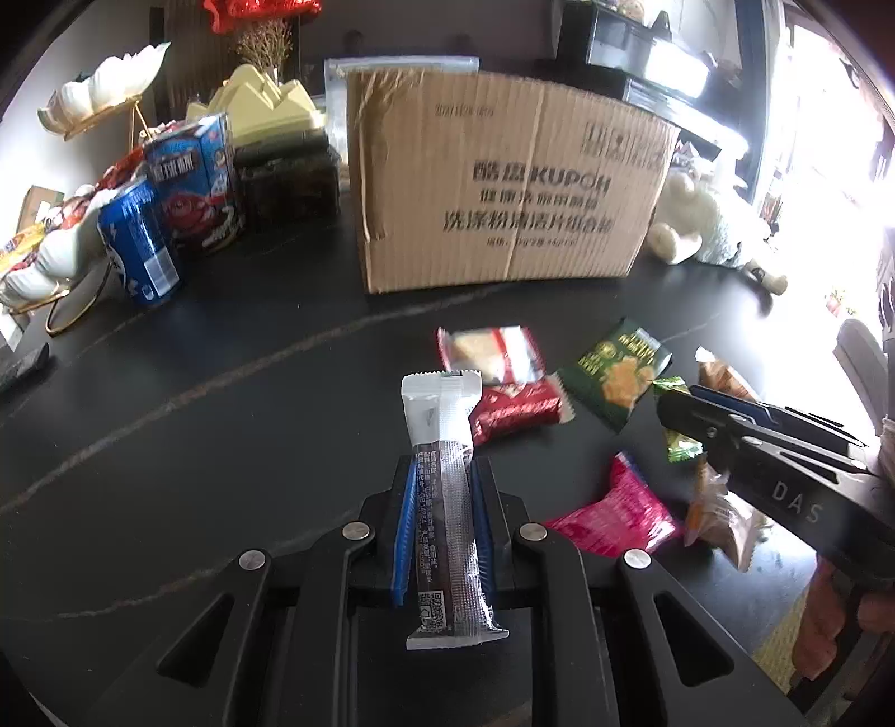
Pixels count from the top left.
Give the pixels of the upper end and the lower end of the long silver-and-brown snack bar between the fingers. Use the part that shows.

(433, 371) and (455, 649)

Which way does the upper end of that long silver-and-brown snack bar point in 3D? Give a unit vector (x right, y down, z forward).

(-0.08, -0.79, 0.60)

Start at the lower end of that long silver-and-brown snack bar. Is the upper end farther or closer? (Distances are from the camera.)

Farther.

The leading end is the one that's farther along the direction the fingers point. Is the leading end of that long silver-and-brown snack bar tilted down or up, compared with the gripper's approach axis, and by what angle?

40 deg up.

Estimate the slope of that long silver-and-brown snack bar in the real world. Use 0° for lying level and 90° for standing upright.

3 deg.

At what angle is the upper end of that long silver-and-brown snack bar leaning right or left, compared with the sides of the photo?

5 deg left.

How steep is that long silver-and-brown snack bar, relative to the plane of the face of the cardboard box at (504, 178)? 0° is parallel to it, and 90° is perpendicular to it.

80 deg.

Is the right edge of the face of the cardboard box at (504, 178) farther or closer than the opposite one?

Farther.

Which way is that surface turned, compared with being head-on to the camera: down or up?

Down.

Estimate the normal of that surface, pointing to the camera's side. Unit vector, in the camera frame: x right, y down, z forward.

(0.25, 0.74, -0.62)

